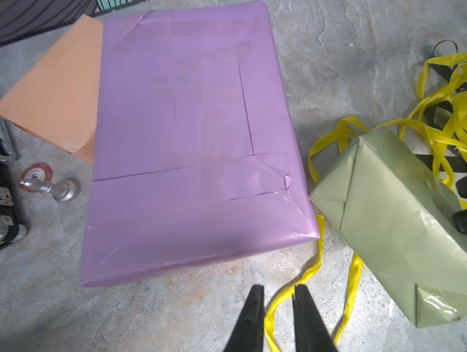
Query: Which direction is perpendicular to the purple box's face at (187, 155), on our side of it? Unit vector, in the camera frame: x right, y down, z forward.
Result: [-0.17, -0.29, -0.94]
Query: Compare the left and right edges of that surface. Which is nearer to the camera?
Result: The right edge
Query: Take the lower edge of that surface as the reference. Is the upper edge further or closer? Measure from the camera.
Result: Further
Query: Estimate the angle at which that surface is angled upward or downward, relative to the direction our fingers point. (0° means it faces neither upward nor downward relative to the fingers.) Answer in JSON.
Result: {"direction": "up", "degrees": 43}
